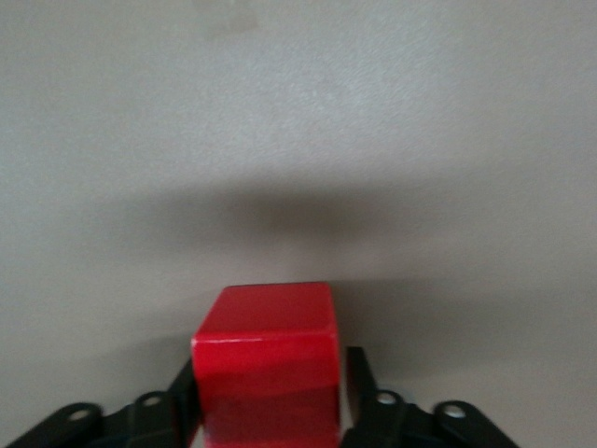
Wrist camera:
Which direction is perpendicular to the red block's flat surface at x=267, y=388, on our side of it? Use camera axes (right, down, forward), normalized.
(0.01, 0.18, -0.98)
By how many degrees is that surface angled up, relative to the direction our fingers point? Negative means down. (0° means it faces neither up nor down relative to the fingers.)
-6
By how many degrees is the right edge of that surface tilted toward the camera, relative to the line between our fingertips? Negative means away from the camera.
-1
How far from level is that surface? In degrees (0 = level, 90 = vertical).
1 degree
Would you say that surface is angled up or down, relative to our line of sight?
Down
